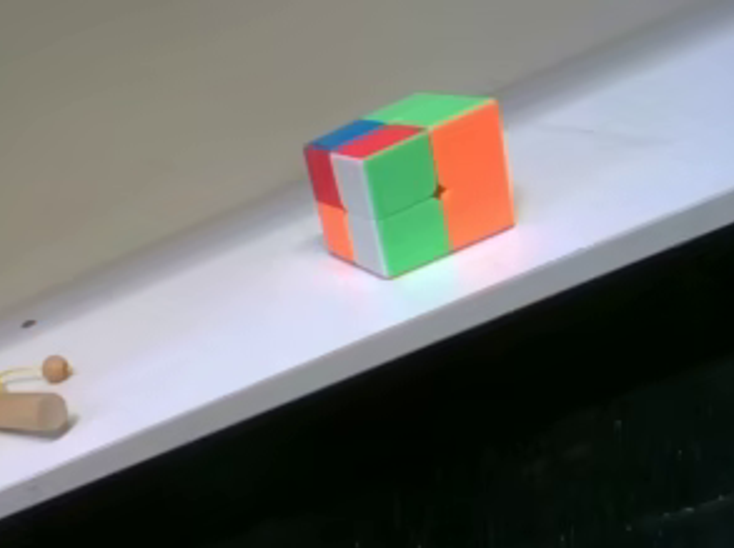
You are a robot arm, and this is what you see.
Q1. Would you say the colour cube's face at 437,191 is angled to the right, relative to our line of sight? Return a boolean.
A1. true

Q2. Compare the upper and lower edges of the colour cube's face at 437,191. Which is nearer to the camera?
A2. upper

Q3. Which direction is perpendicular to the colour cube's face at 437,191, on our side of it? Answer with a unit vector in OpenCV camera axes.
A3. (0.44, 0.29, -0.85)

